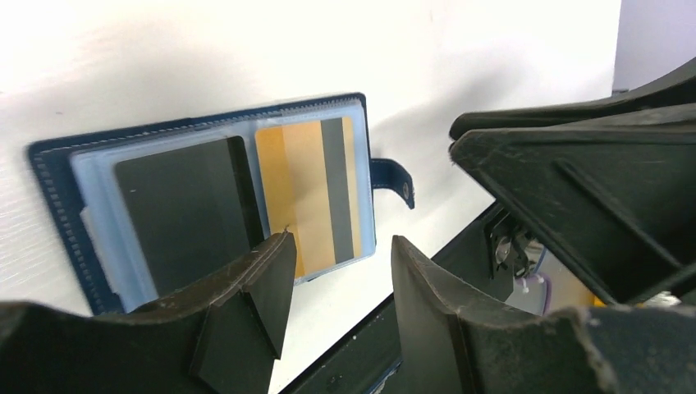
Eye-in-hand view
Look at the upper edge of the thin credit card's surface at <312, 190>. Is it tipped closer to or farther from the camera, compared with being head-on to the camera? closer to the camera
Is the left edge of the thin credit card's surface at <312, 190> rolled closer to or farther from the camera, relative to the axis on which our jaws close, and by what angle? closer to the camera by 36 degrees
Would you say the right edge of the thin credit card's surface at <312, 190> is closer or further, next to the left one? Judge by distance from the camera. further
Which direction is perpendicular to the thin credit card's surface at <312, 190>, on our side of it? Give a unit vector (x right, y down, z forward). x=0.56, y=0.23, z=-0.80
